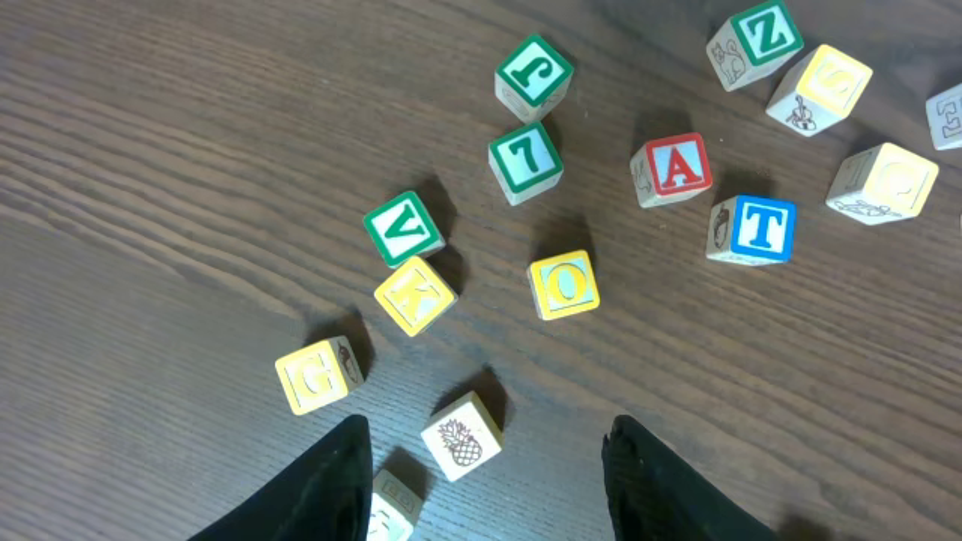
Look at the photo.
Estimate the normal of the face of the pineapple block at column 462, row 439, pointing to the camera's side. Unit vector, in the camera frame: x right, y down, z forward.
x=-0.04, y=-0.06, z=-1.00
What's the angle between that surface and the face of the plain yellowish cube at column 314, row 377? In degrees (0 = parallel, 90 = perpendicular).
1 deg.
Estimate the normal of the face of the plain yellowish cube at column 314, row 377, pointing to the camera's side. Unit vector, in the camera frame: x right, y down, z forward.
x=-0.02, y=-0.06, z=-1.00
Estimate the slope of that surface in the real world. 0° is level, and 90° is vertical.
1 deg.
